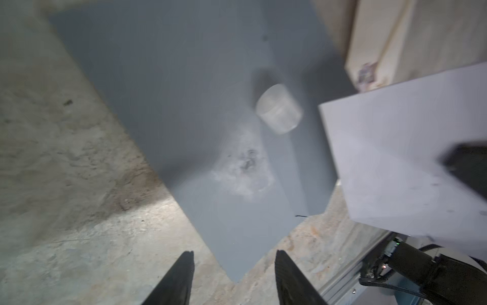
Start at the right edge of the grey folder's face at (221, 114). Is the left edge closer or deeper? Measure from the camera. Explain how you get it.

Normal (right, down, forward): (0.50, 0.25, -0.83)
Result: Closer.

